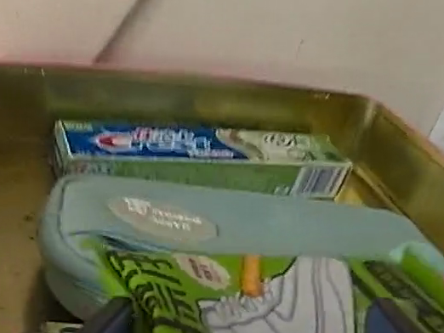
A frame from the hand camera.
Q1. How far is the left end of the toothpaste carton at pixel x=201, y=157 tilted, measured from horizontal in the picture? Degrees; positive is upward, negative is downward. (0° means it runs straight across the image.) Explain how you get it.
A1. Ends: left x=53, y=143; right x=350, y=171
Result: 5

